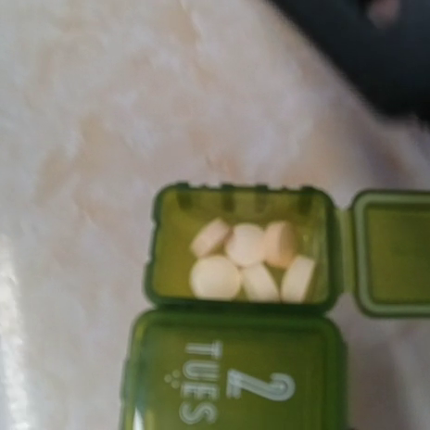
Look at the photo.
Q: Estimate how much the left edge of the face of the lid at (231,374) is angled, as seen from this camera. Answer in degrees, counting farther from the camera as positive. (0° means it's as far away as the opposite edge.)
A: 2
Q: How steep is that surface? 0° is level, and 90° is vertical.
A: 5°
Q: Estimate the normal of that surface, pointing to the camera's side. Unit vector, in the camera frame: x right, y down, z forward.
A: x=-0.07, y=-0.41, z=-0.91
